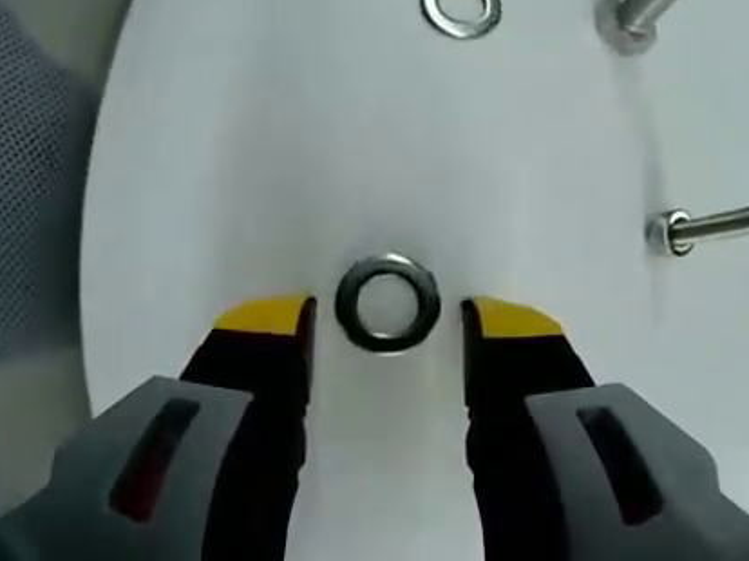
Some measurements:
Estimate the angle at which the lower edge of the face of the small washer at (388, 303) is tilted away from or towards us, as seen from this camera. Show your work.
Normal (right, down, forward): x=-0.03, y=0.07, z=-1.00
Result: Away from us by 7 degrees.
